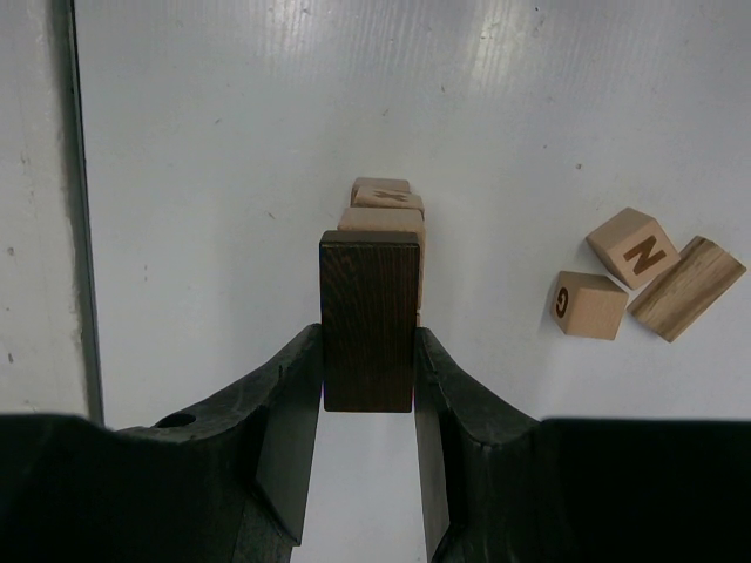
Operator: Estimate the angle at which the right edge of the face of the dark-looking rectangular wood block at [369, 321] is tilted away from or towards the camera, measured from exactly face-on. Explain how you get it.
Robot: Normal (right, down, forward): (-0.05, 0.35, -0.93)
Result: 4° towards the camera
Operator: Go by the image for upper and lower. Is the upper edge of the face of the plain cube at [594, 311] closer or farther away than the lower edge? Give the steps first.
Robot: Normal (right, down, forward): (-0.04, 0.35, -0.94)
Result: closer
